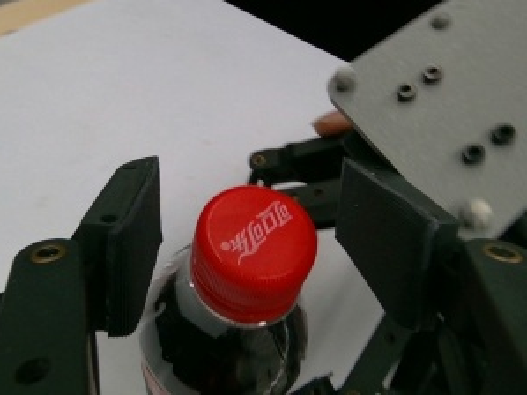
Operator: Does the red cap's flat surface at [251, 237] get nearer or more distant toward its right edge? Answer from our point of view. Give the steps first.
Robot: Normal (right, down, forward): [0.18, -0.56, -0.81]
Result: More distant
